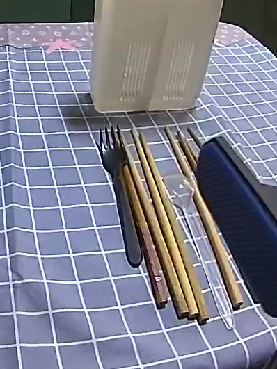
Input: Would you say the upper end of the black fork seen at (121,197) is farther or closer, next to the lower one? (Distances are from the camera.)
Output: Farther.
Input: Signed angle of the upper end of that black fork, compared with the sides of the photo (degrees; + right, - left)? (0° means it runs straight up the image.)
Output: -12
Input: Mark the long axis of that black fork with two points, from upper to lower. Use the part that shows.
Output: (105,127) and (136,267)
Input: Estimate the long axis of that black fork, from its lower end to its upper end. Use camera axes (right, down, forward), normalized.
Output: x=-0.20, y=-0.70, z=0.68
